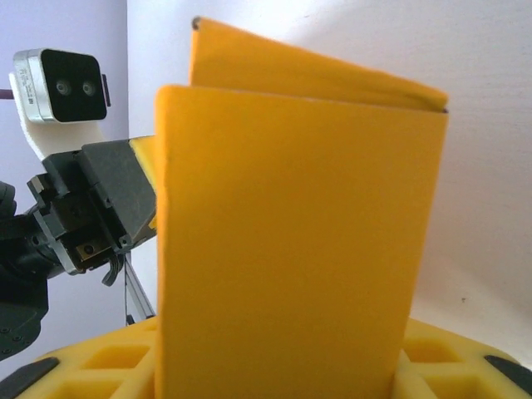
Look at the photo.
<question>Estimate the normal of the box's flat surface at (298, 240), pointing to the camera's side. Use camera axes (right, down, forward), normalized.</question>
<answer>[0.12, 0.20, -0.97]</answer>
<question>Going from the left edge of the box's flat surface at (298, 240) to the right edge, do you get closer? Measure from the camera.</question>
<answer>no</answer>
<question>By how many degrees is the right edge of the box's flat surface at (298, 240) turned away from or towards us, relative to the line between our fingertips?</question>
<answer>7 degrees away</answer>
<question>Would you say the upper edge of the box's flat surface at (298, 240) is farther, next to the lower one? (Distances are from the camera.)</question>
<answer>no</answer>
